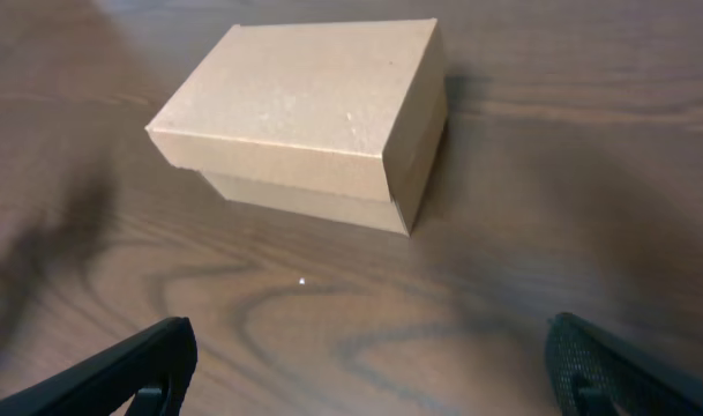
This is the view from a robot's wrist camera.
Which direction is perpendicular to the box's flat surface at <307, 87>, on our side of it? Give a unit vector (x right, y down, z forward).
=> [-0.26, -0.54, -0.80]
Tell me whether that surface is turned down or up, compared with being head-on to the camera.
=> up
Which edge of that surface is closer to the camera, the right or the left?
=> right
